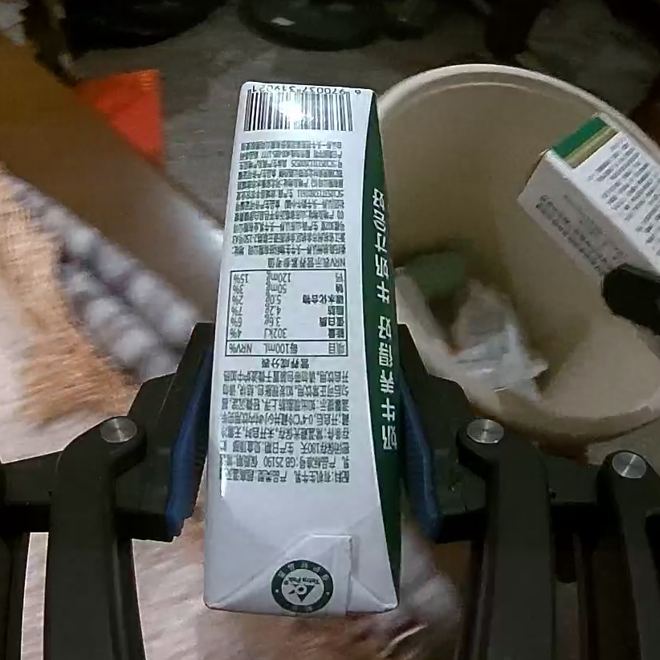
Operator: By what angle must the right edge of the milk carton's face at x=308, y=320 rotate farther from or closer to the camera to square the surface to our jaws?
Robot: Turn it farther from the camera by 3 degrees
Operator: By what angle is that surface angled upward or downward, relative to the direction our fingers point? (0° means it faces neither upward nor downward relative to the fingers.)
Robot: Upward by 41 degrees
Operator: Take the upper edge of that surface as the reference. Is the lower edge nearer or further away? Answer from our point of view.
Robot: Nearer
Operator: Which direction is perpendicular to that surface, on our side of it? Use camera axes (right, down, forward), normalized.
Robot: x=0.03, y=-0.23, z=-0.97
